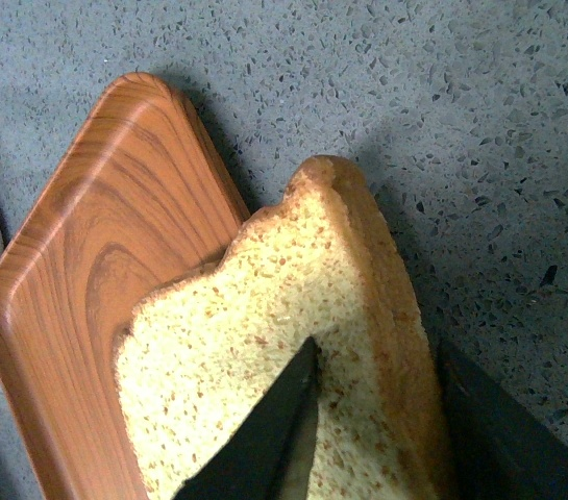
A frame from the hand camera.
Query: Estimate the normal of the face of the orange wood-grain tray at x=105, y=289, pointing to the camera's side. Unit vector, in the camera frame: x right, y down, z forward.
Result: (-0.61, 0.12, -0.79)
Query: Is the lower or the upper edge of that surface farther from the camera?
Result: lower
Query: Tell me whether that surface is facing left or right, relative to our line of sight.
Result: left
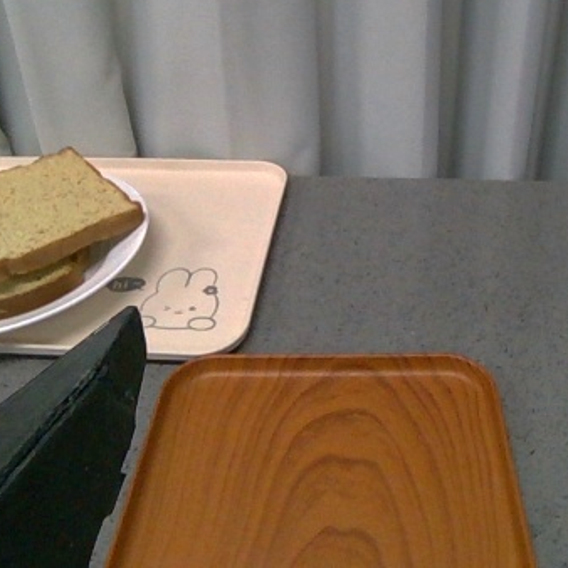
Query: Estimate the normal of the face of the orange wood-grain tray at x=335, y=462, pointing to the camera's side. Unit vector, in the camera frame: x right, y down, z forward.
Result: (-0.07, -0.76, -0.64)
